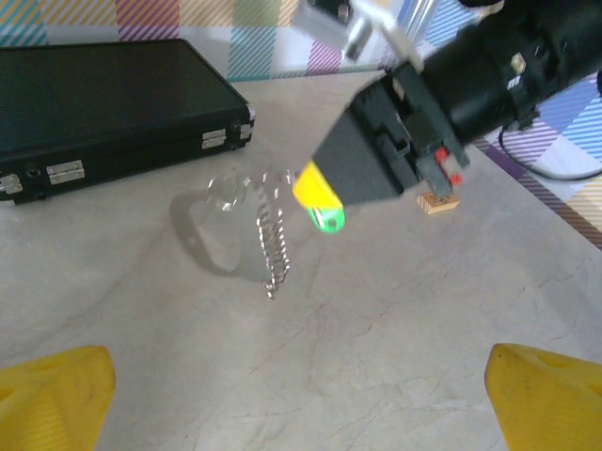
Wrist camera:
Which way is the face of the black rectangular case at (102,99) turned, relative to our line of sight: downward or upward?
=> Up
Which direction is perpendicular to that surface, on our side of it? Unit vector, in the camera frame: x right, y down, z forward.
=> x=0.26, y=-0.64, z=-0.72
